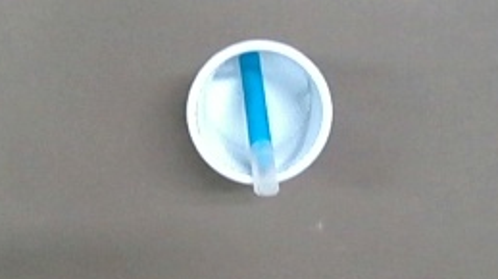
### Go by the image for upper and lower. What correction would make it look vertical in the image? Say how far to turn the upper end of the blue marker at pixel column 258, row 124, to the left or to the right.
Turn it right by 7°

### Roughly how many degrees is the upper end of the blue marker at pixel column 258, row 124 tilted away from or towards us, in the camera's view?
Away by 37°

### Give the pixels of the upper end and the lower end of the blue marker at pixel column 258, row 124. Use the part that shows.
column 248, row 52 and column 267, row 196

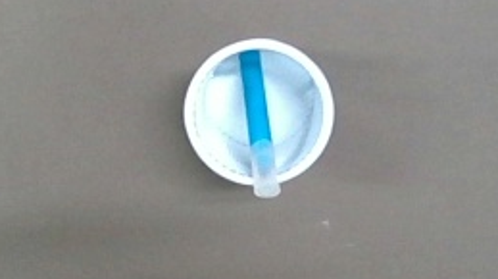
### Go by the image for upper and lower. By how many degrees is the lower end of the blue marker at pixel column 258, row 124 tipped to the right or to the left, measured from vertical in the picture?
Right by 7°

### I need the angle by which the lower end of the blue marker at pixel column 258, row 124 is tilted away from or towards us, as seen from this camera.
Towards by 28°

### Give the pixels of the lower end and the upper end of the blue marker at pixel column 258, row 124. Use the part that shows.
column 267, row 197 and column 249, row 50

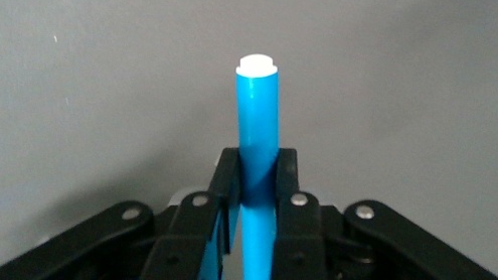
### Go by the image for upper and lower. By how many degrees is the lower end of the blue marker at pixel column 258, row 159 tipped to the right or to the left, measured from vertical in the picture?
Right by 1°

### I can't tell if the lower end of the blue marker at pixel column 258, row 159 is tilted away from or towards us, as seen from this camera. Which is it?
Away

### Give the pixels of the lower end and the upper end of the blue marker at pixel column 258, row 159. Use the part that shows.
column 259, row 279 and column 257, row 54

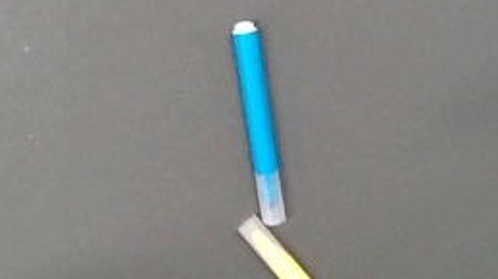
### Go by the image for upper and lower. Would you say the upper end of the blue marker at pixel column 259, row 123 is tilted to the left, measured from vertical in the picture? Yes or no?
Yes

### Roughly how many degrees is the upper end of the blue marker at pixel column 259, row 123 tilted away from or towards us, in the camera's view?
Towards by 15°

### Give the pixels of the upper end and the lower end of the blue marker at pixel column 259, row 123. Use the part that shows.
column 244, row 21 and column 274, row 225

